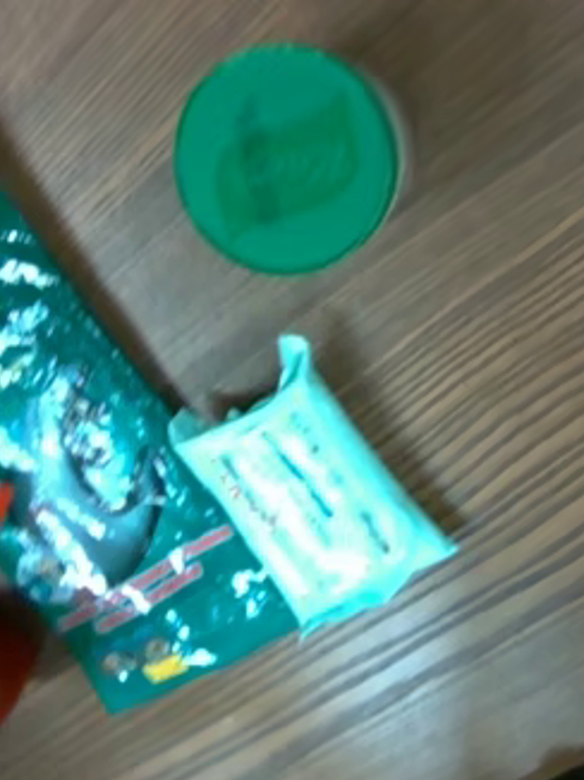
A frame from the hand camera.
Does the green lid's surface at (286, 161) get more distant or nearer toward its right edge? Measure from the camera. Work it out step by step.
Normal (right, down, forward): x=-0.22, y=0.31, z=-0.92
Result: Nearer.
